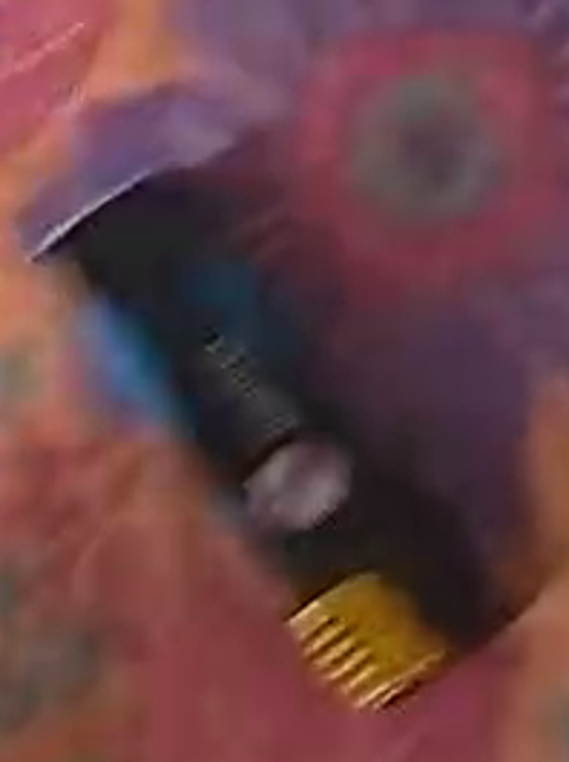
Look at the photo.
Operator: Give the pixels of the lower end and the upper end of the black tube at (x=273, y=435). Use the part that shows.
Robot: (x=441, y=671) and (x=116, y=188)
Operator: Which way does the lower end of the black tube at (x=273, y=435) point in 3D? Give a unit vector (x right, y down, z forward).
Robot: x=0.50, y=0.81, z=-0.32
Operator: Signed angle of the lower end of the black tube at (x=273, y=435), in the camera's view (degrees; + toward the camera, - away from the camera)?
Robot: 18
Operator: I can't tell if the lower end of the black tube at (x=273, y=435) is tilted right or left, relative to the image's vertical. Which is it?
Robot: Right.
